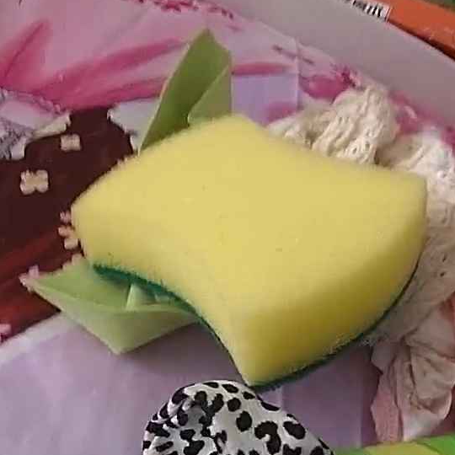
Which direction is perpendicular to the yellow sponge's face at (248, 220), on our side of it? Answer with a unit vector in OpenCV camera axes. (-0.18, -0.77, -0.61)
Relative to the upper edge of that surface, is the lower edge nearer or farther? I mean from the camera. Nearer.
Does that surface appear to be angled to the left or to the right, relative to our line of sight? Left.
